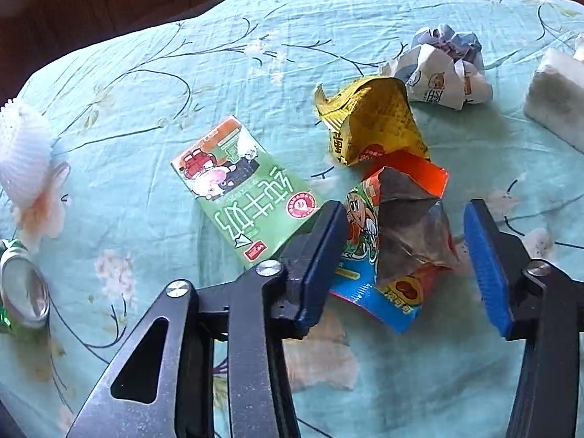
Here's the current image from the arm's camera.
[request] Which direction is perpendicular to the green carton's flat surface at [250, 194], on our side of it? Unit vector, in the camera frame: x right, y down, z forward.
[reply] x=-0.23, y=-0.44, z=-0.87
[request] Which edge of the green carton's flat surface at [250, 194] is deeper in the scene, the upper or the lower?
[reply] upper
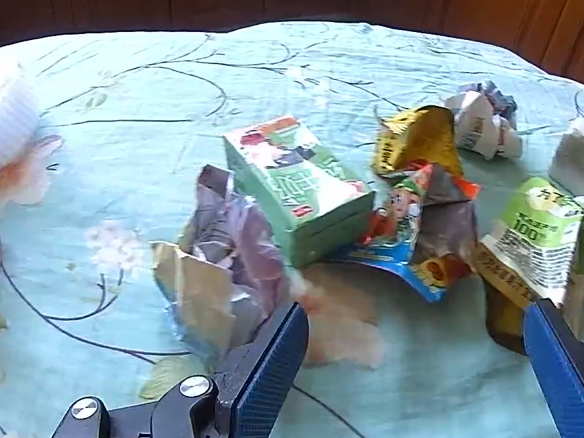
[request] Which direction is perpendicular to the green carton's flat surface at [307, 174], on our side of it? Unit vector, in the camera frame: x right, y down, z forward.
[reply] x=0.02, y=-0.70, z=-0.71
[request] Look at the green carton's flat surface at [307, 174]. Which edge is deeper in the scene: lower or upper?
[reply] upper
